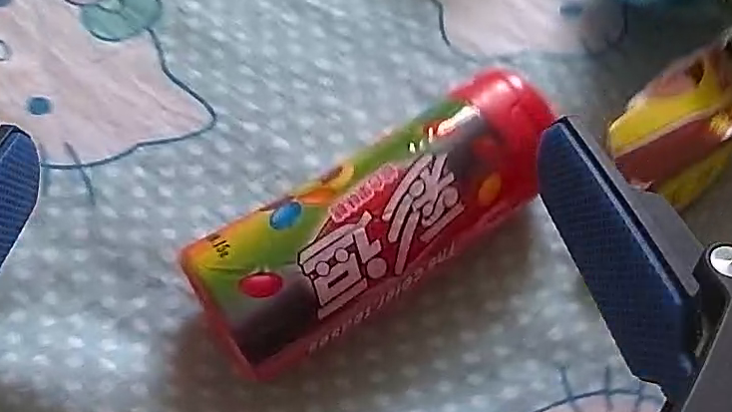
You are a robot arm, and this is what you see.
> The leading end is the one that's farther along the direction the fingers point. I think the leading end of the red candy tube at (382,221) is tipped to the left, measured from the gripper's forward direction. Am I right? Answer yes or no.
no
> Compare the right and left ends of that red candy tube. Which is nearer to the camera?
left
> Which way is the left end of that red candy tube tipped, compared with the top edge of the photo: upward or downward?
down
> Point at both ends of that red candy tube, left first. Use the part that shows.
(212,330) and (542,96)
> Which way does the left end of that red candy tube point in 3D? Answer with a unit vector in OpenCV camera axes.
(-0.78, 0.55, -0.29)
